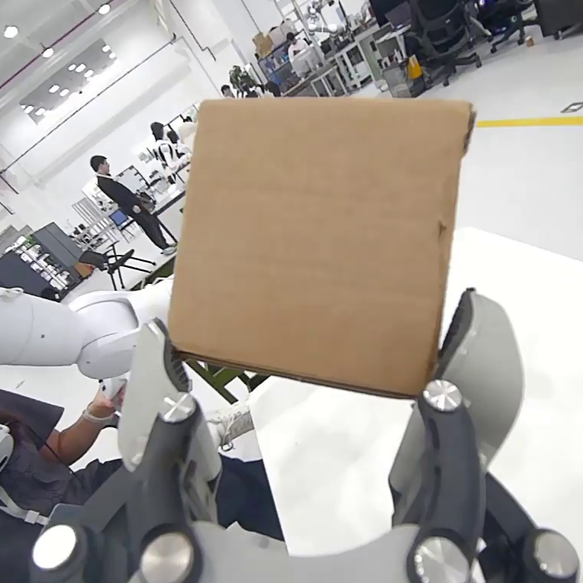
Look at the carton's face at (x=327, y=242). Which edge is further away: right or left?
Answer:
the left edge
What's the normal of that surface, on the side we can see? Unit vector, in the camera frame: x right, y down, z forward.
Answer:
x=-0.24, y=-0.05, z=-0.97
